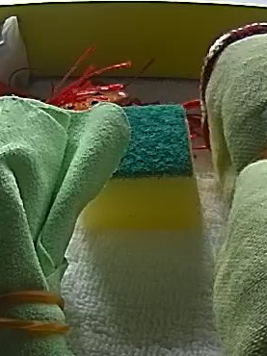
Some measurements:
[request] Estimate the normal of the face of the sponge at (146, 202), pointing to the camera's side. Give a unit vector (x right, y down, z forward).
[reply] x=-0.05, y=0.76, z=-0.65
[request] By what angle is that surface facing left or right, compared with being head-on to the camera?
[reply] 3° left.
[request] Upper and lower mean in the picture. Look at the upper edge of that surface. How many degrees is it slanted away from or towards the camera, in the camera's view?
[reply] 51° towards.
